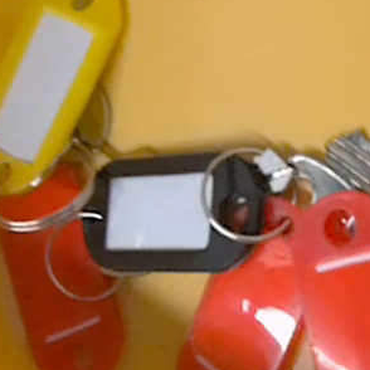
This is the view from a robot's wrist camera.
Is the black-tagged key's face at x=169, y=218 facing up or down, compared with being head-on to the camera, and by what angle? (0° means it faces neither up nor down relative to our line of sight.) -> 8° up
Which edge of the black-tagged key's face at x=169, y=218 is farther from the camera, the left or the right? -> the left edge
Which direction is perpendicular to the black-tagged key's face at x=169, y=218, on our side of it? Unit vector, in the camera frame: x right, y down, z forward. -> (-0.66, -0.14, -0.74)
